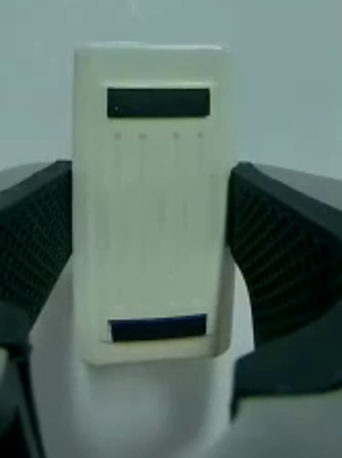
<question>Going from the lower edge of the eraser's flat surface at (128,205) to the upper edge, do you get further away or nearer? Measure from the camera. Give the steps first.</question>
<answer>Normal (right, down, forward): x=0.10, y=0.43, z=-0.90
Result: nearer</answer>
